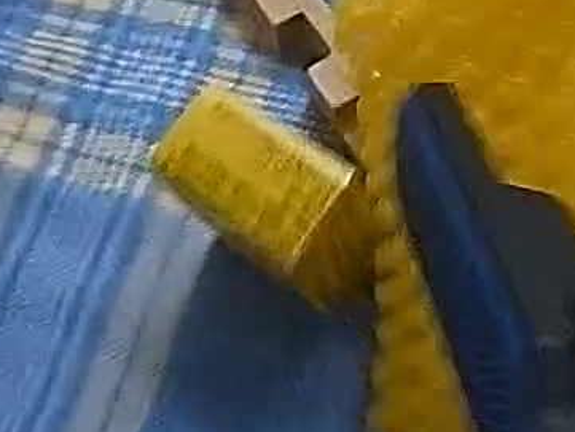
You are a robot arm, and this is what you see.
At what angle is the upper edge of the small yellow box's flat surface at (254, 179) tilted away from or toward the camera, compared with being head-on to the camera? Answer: Away by 15°
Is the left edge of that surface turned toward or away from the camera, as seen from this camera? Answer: Away
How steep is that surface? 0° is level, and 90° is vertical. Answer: 11°
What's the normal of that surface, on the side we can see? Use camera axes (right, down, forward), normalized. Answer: [-0.23, -0.21, -0.95]
